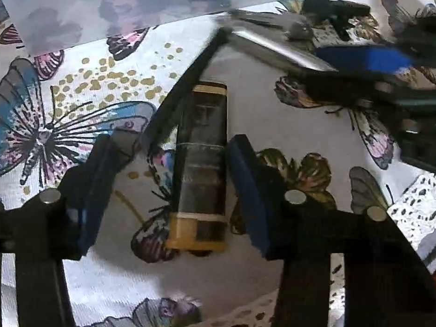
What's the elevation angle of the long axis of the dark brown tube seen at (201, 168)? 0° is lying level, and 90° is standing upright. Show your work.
Ends: upper (208, 81); lower (192, 253)
Axis, lower to upper (right, down, forward): (0.05, -0.95, 0.32)
Up: (0.21, -0.29, -0.93)
Result: 1°

